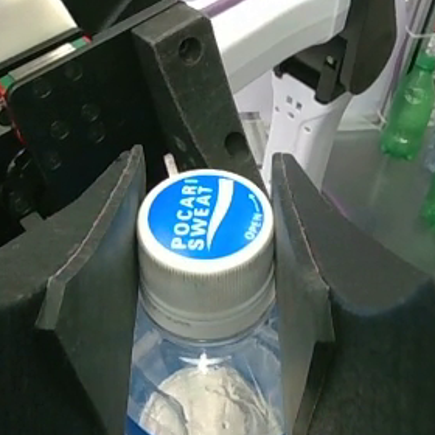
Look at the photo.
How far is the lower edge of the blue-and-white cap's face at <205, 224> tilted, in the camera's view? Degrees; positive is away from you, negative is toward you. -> -39
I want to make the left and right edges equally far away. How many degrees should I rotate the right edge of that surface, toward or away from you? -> turn it away from me by 2 degrees
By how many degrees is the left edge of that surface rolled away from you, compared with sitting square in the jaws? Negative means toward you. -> 0
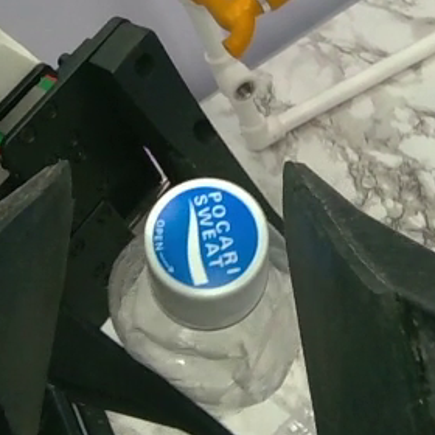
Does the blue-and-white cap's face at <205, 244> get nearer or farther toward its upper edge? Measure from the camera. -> farther
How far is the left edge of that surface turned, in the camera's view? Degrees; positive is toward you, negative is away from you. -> 2
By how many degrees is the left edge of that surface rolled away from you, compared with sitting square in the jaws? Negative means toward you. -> -2
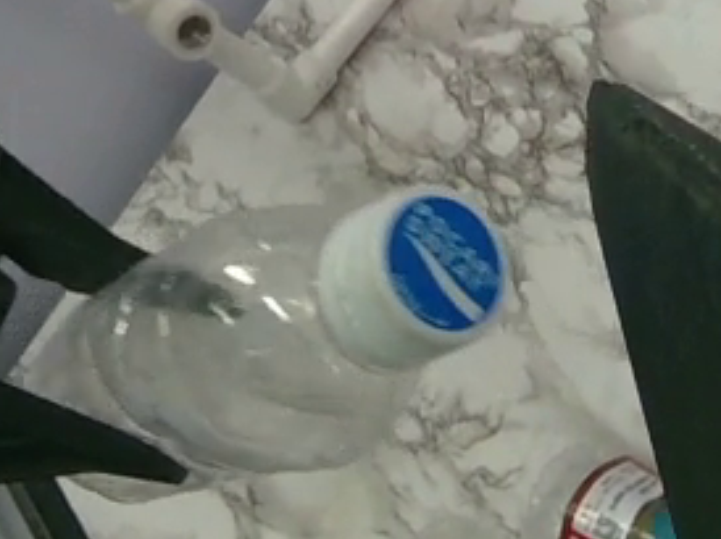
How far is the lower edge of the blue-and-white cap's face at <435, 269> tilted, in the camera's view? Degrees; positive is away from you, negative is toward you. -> -10
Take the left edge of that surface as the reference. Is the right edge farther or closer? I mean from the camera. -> farther
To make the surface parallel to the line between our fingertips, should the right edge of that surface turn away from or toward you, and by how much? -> turn it toward me by 23 degrees
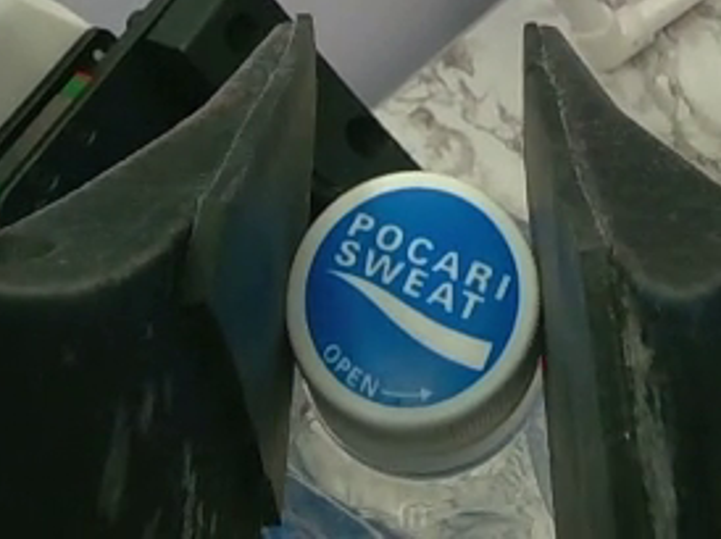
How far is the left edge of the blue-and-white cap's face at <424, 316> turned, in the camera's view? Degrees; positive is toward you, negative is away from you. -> -5
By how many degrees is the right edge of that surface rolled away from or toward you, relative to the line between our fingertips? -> toward by 2 degrees
